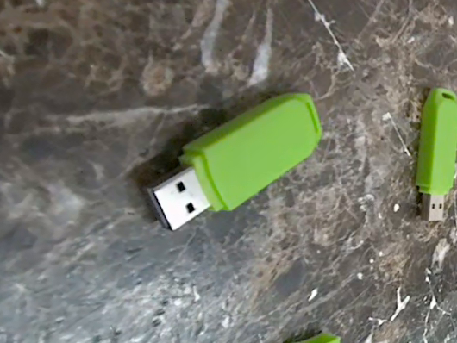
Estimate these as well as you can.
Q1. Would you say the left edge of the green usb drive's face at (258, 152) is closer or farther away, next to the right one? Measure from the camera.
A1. closer

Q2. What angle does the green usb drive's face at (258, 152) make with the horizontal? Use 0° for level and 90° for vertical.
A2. 1°

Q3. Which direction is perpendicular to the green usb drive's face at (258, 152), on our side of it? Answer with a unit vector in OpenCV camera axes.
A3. (0.62, 0.10, -0.78)

